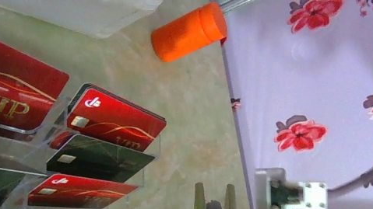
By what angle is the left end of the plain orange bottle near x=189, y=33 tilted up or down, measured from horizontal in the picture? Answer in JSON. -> {"direction": "down", "degrees": 26}
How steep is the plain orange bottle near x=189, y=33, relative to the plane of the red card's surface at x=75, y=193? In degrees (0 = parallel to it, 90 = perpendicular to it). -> 16°
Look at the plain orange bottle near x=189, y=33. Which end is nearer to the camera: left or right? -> Right
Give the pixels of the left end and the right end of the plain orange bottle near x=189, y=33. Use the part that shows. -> x=154, y=50 and x=224, y=16
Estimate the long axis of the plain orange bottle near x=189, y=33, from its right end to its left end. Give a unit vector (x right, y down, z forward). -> x=-0.83, y=0.30, z=0.48
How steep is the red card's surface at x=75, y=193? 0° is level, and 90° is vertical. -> 73°
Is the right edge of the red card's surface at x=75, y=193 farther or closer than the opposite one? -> Farther
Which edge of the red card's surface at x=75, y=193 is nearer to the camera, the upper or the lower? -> Upper
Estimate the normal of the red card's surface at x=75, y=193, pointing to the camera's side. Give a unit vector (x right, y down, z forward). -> x=0.31, y=0.78, z=-0.54
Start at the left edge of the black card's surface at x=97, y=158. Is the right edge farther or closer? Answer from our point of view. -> Farther
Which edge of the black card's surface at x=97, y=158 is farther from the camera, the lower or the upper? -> Lower
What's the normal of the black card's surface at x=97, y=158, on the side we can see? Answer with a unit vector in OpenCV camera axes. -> x=0.42, y=0.69, z=-0.59
